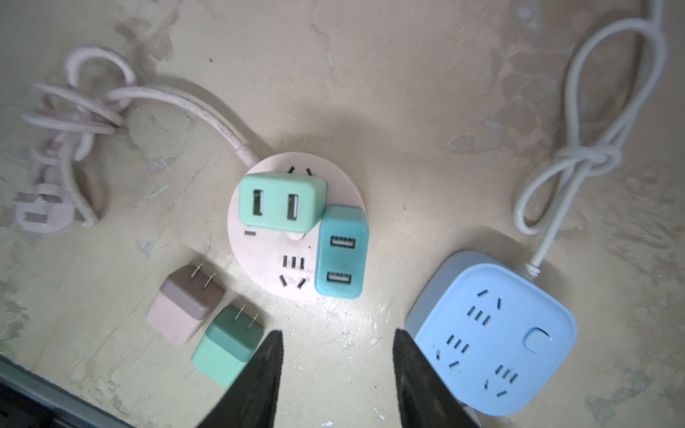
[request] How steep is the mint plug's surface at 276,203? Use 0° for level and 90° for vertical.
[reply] 1°
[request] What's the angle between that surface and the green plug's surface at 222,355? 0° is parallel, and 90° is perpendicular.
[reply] 2°
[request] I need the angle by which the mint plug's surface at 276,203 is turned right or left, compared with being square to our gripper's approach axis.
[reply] left by 6°
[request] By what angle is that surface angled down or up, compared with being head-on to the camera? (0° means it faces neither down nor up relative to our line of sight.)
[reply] down by 8°
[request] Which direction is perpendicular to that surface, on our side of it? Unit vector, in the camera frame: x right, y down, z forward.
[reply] x=-0.07, y=0.16, z=-0.98
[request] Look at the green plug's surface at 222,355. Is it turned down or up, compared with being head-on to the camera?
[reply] down
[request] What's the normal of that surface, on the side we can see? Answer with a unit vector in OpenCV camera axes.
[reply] x=-0.06, y=0.20, z=-0.98
